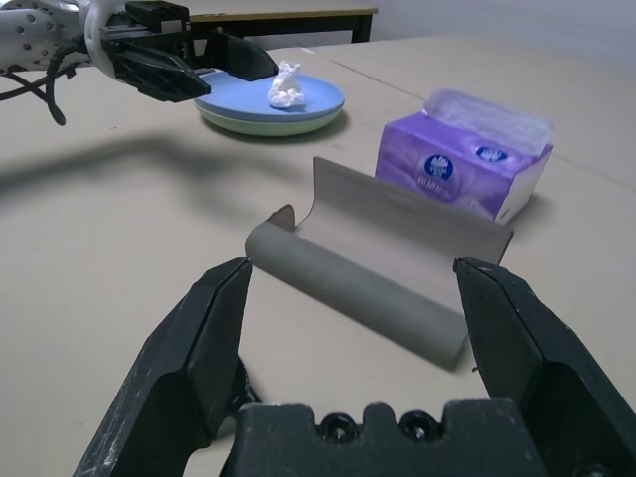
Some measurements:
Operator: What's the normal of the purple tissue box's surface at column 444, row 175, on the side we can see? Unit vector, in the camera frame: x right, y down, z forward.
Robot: [-0.69, 0.32, -0.65]
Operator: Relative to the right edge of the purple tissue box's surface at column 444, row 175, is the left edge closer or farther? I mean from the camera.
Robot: Farther.
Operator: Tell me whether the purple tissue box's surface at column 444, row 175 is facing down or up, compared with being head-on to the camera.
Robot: Down.
